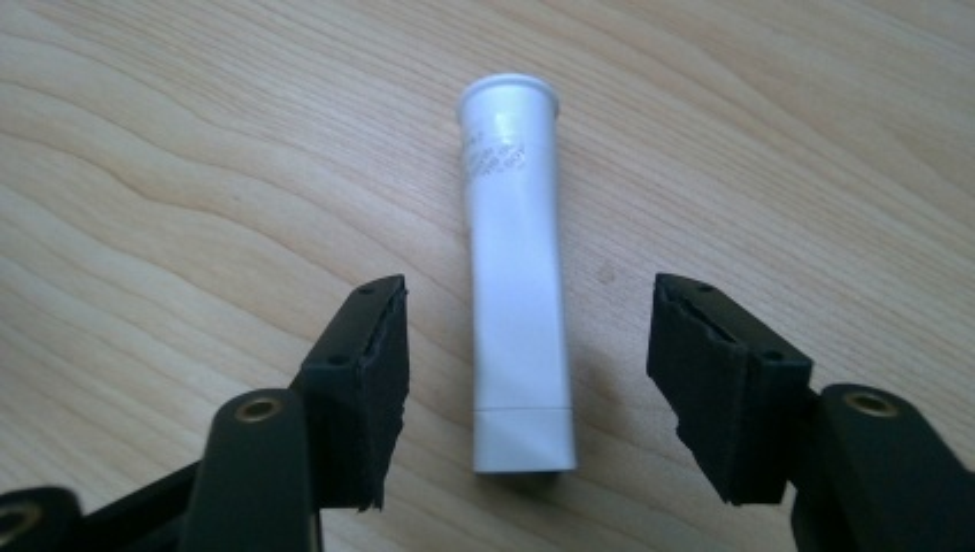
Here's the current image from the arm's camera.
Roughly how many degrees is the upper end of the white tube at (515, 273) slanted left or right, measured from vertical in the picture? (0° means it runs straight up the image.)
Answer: 2 deg left
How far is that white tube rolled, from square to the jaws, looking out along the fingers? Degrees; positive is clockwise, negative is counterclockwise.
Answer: -2
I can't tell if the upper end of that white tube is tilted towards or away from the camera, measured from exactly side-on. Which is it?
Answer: Away from the camera
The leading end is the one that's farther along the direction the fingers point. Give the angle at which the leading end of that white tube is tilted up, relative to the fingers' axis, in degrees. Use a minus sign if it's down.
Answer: 54
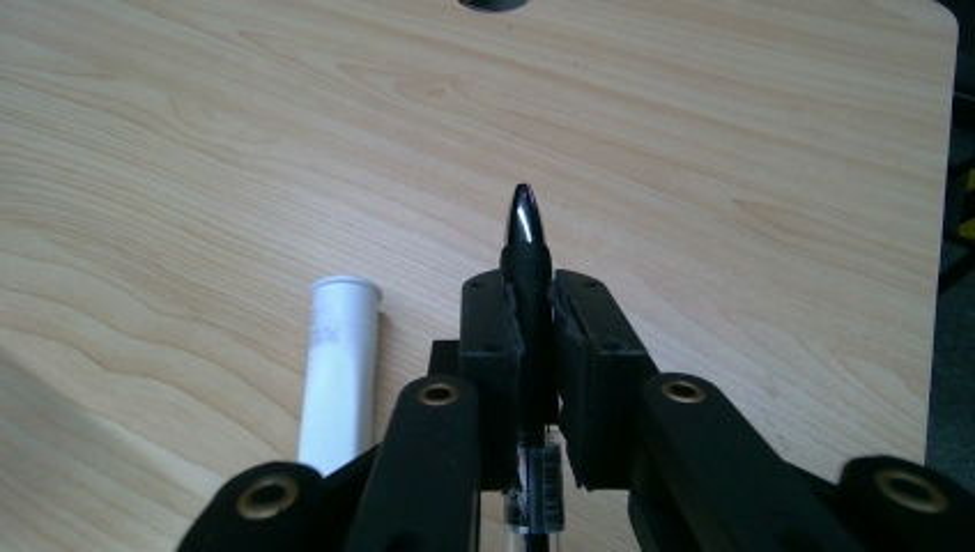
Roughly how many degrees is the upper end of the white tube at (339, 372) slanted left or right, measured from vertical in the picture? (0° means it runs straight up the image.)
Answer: 6 deg right
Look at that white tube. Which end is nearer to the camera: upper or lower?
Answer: The lower end
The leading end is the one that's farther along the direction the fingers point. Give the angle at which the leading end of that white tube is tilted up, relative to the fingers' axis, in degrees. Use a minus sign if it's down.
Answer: 46
